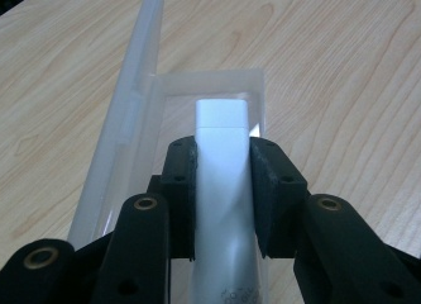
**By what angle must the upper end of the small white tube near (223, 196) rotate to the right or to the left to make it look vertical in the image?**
turn it 3 deg to the right

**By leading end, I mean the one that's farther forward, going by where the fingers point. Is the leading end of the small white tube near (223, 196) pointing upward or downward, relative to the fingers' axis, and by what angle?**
52 deg upward

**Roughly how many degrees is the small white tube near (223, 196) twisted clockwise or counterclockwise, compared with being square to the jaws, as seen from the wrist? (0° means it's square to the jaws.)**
1 deg counterclockwise

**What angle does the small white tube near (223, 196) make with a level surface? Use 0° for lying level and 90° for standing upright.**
9 deg

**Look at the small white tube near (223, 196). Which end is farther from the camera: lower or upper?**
the upper end

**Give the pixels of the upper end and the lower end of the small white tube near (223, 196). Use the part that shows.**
(219, 99) and (228, 303)

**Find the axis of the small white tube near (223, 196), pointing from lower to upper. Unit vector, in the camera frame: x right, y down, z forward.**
[-0.03, -0.94, 0.34]

